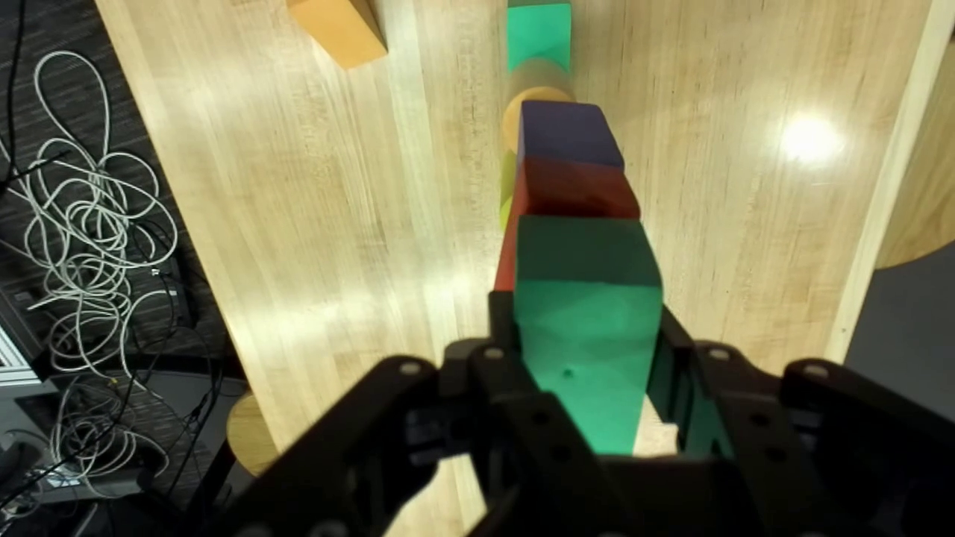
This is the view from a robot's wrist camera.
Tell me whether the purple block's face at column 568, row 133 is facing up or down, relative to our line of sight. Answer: Up.
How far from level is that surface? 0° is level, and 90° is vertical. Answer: 88 degrees.
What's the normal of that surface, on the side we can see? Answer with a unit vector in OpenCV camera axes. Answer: (0.07, -0.83, -0.55)
